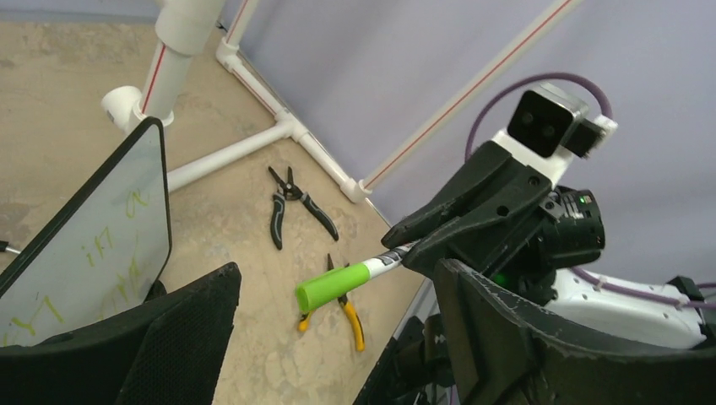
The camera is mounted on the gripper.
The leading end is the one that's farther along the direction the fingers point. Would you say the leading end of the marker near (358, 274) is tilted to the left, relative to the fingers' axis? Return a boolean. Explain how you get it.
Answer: Ends: right (418, 246); left (297, 302)
Axis, left to right (right, down, forward): [0.66, -0.16, 0.73]
Fingers: [0.01, -0.74, 0.67]
Result: false
